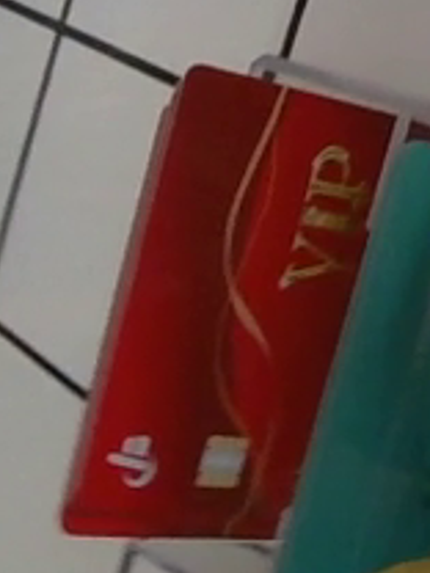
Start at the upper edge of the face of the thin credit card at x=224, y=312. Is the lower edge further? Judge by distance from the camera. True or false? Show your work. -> Normal (right, down, forward): (0.28, 0.30, -0.91)
Result: True.
